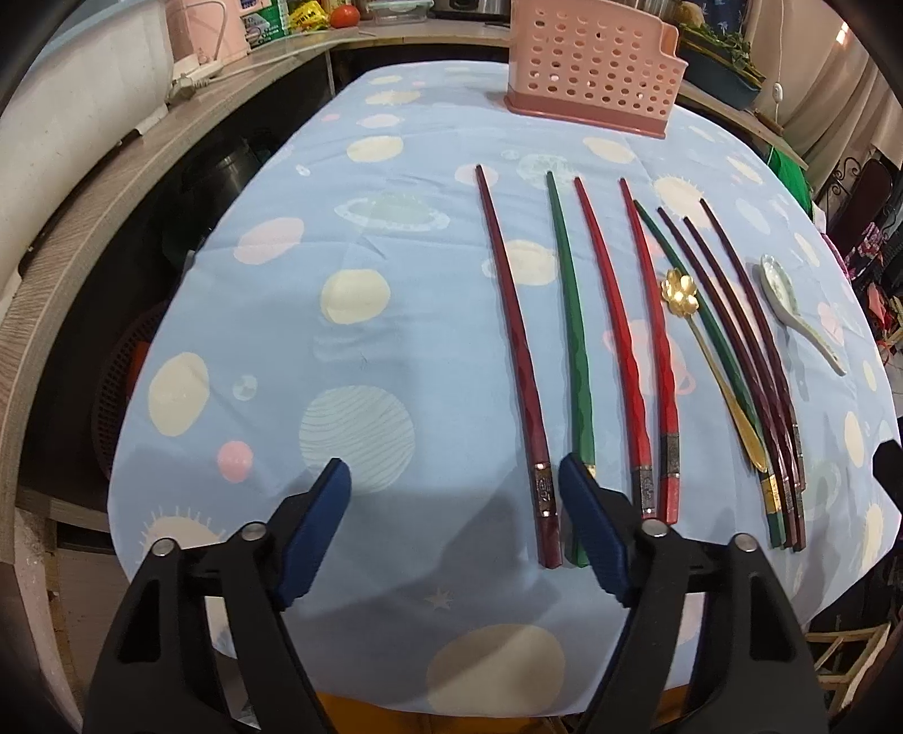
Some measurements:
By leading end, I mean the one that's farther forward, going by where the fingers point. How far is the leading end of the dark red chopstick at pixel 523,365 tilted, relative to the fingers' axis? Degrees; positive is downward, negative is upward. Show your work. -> Ends: upper 477,165; lower 552,568
Axis, lower to upper (right, down, forward): x=-0.08, y=-0.89, z=0.44
Fingers: x=-0.01, y=-0.27, z=0.96
Result: -48
